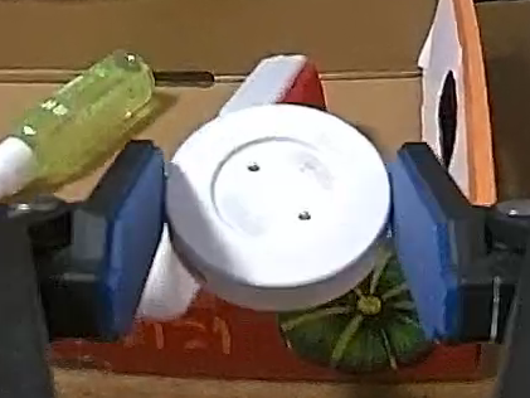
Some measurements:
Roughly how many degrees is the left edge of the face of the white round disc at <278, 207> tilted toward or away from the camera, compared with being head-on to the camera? away by 1°
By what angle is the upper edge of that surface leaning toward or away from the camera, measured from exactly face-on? away by 31°
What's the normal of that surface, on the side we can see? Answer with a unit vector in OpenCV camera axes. [-0.02, -0.53, -0.85]
